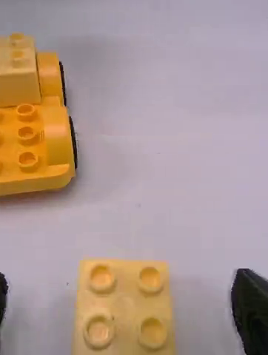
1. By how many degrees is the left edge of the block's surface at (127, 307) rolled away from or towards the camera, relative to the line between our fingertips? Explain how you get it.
Normal (right, down, forward): [0.14, -0.61, -0.78]
Line between the fingertips: [1.00, -0.01, 0.04]
Result: Towards by 6 degrees
